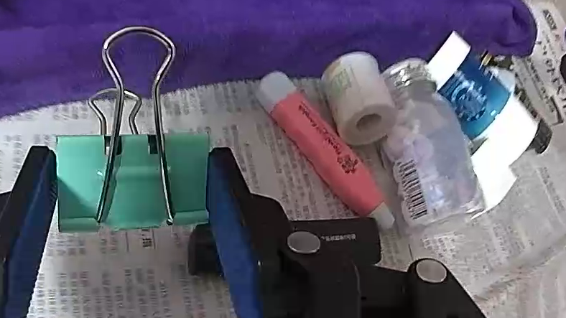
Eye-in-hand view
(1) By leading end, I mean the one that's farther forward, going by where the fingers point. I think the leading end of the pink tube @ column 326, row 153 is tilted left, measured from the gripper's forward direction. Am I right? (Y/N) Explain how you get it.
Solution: Ends: upper column 262, row 78; lower column 387, row 228
Axis, lower to upper (right, down, forward): (-0.64, -0.77, 0.08)
Fingers: (-0.32, -0.49, 0.81)
Result: Y
